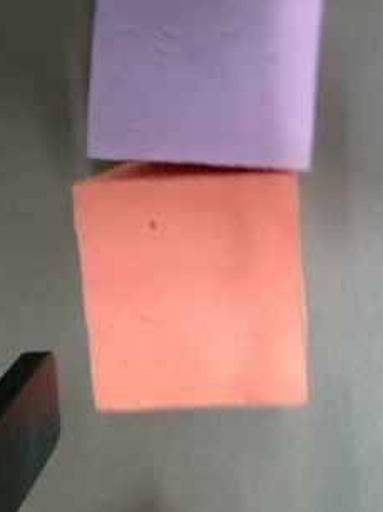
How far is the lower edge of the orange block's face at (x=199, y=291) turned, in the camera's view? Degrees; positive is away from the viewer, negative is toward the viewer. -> 16
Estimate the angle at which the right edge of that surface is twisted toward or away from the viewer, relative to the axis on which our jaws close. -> 1° toward.
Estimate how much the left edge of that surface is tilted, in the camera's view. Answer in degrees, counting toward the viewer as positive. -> -8
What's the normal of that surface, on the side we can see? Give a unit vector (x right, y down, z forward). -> (-0.16, 0.22, -0.96)
